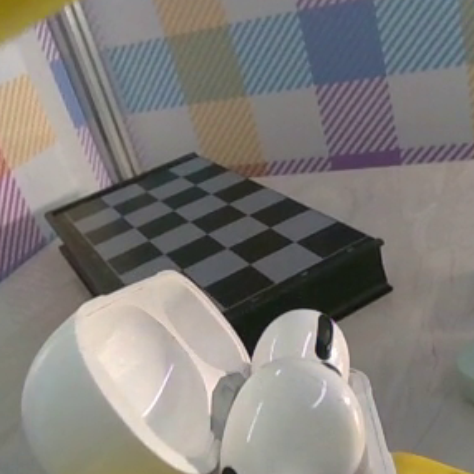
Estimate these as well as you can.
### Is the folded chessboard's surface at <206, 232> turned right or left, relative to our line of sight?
Left.

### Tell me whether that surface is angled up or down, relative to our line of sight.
Up.

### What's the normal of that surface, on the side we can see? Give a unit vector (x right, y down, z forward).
(-0.27, -0.87, -0.42)

